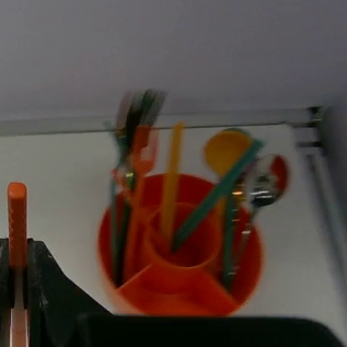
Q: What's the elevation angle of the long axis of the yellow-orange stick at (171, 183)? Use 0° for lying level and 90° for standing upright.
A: 36 degrees
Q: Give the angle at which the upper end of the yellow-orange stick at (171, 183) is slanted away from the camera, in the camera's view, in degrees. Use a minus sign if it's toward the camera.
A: -7
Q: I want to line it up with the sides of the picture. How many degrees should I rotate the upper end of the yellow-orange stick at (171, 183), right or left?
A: turn it 7 degrees left
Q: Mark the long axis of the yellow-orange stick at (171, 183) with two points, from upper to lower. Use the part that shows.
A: (178, 121) and (163, 243)
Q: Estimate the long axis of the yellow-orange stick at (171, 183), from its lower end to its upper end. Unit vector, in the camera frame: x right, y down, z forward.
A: x=0.11, y=-0.99, z=-0.10
